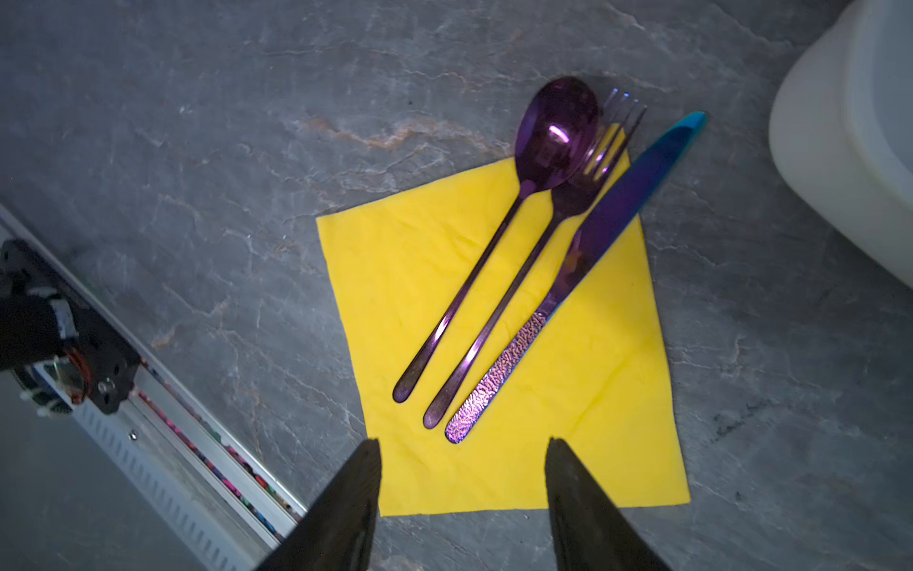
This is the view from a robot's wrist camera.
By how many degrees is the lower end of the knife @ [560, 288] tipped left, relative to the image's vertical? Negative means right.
36

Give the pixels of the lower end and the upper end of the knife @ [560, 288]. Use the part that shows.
[449, 441] and [691, 106]

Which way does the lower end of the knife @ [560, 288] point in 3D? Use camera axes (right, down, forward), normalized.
[-0.54, 0.80, 0.27]

